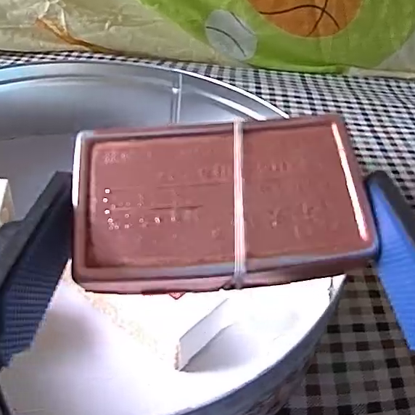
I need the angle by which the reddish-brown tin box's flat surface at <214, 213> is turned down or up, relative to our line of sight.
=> 21 degrees up
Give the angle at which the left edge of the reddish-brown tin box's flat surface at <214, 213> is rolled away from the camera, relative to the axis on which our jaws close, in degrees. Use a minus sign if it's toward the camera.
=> 2
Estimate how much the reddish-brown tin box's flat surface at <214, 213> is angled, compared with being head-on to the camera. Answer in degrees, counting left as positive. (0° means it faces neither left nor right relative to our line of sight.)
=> 2
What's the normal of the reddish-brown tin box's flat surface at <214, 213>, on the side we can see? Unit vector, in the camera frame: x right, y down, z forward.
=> [-0.04, -0.37, -0.93]
